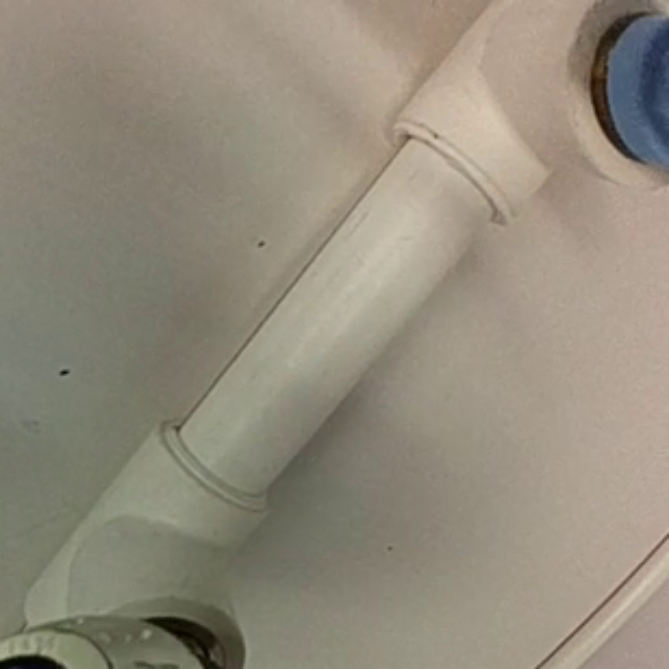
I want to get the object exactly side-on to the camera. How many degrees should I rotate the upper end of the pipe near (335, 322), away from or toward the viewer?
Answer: Turn it away from the viewer by 1 deg.
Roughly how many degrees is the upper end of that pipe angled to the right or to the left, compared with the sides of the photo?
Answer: Right by 39 deg.
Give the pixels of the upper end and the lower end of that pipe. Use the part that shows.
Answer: (459, 169) and (209, 474)
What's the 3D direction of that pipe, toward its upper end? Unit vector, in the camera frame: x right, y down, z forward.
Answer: x=0.64, y=-0.77, z=-0.04
